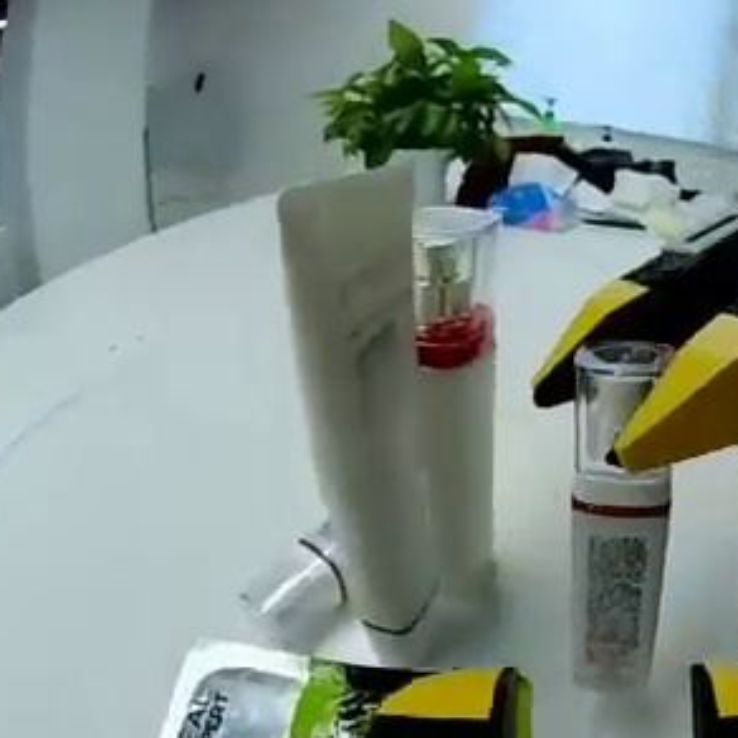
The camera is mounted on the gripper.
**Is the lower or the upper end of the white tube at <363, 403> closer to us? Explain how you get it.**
Ends: lower <412, 631>; upper <341, 172>
Axis, upper to lower (right, down, forward): x=0.13, y=0.90, z=0.42
Result: upper

